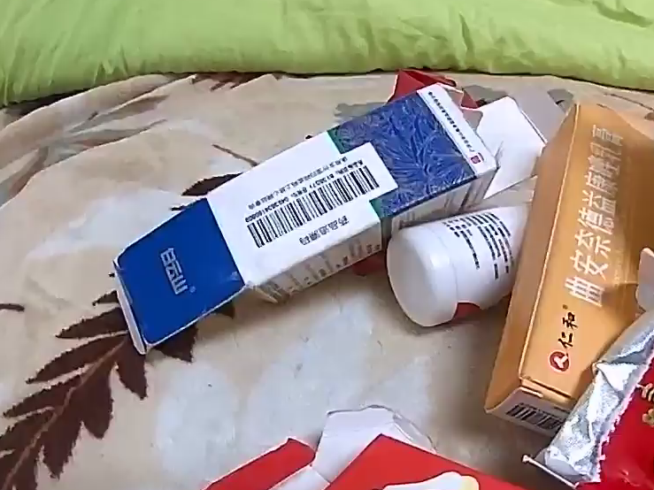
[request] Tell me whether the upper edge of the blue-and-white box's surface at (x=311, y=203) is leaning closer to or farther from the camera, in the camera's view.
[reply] farther
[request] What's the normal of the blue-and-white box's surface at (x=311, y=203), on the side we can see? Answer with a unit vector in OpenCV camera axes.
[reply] x=-0.18, y=-0.37, z=-0.91
